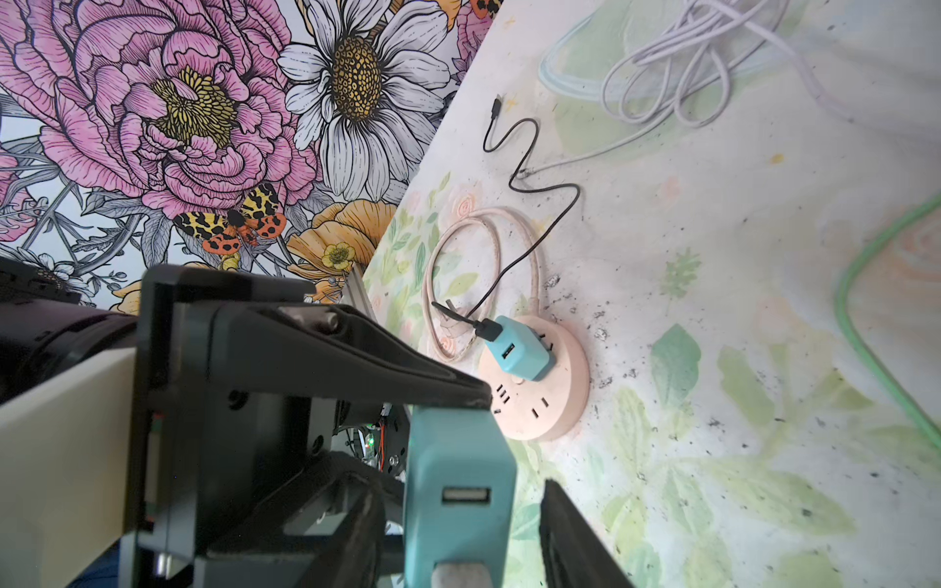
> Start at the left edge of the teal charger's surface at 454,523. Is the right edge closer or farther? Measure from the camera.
farther
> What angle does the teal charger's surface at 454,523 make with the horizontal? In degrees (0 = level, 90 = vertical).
59 deg
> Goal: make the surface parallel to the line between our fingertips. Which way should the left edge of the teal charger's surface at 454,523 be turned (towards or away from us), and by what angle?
turn it away from us by 7 deg
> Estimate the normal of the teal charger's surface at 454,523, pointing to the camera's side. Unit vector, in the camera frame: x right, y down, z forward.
x=0.16, y=0.05, z=-0.99
